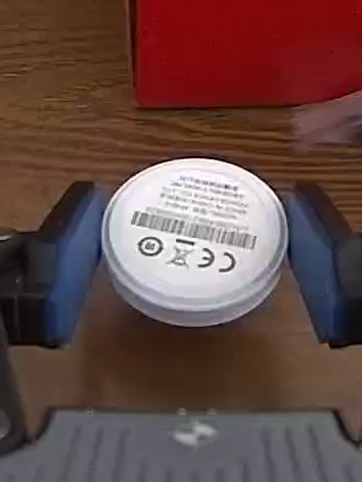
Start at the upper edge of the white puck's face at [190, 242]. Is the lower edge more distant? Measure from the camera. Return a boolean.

false

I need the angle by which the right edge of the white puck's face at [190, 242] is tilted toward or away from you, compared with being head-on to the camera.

1° toward

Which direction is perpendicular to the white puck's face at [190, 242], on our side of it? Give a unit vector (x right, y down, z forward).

x=-0.02, y=-0.47, z=-0.88

